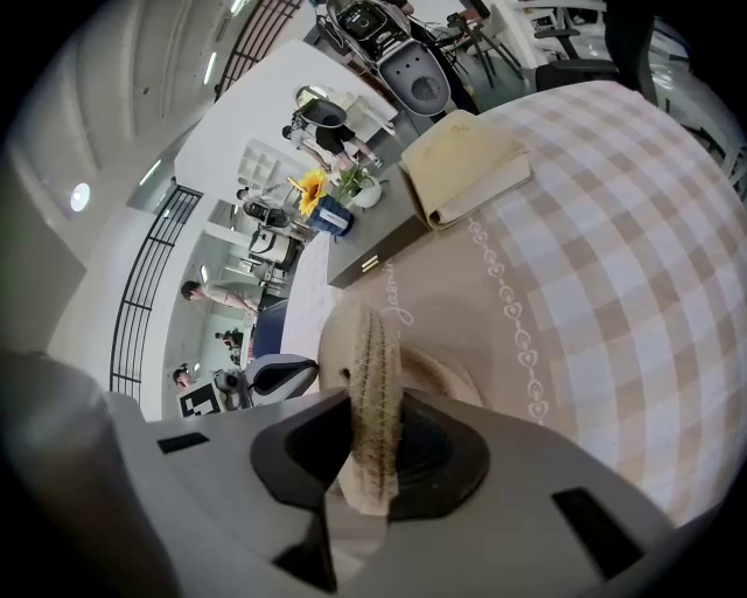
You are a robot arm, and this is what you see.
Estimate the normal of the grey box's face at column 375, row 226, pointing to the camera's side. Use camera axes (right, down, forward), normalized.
[-0.72, -0.23, -0.65]
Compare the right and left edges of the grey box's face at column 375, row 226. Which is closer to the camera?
right
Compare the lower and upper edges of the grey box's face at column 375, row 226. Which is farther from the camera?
upper
